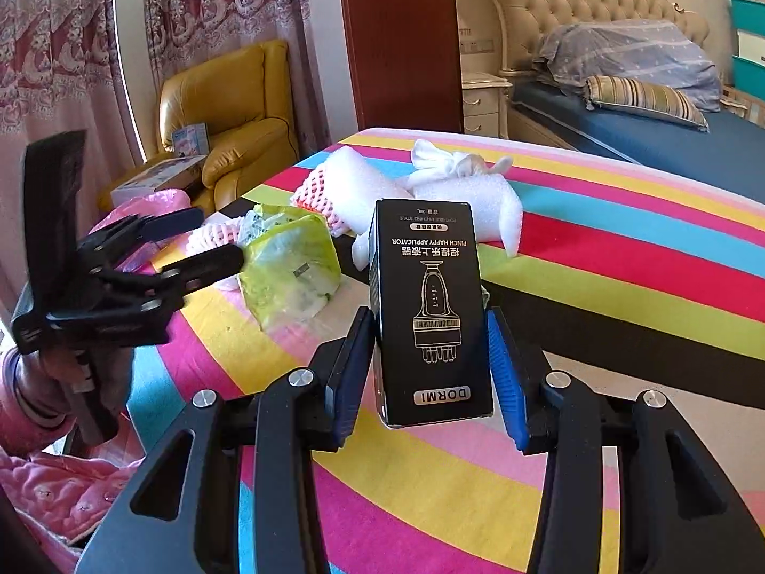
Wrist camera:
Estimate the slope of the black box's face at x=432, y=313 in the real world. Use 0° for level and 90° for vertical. 33 degrees
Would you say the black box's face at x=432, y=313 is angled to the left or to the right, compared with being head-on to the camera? to the right
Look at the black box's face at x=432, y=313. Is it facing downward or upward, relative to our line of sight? upward
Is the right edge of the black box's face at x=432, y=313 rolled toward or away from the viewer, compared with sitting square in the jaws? away from the viewer
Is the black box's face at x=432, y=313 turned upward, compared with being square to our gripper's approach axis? yep
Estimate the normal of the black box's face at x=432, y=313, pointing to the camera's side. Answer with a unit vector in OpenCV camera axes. (0.07, -0.31, -0.95)
